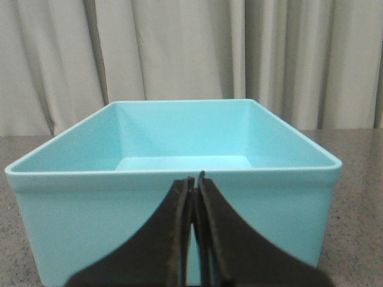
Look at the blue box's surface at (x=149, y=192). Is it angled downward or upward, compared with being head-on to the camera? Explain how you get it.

Normal (right, down, forward): [0.00, 0.39, -0.92]
Result: Down.

